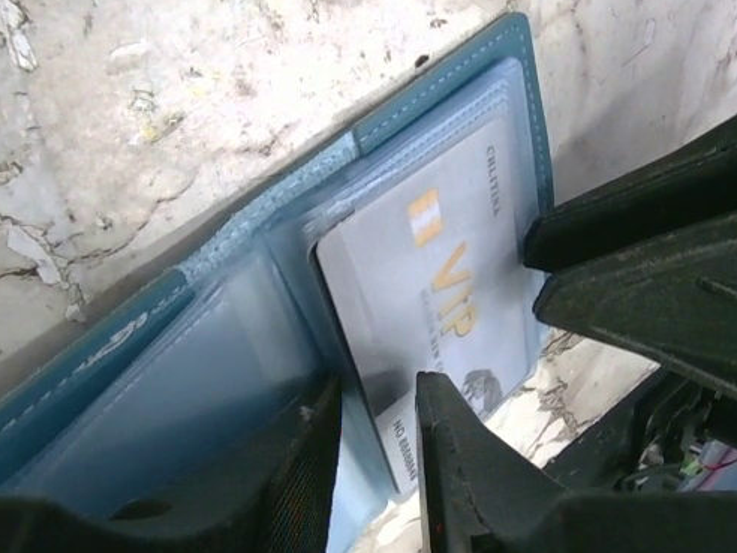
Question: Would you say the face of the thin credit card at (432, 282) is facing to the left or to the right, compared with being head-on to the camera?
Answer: to the right

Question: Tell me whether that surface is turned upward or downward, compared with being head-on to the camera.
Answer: downward

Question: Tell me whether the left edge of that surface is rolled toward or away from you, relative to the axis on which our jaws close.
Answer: toward me

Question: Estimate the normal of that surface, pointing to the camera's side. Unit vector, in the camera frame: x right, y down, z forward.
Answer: (0.63, 0.32, -0.71)

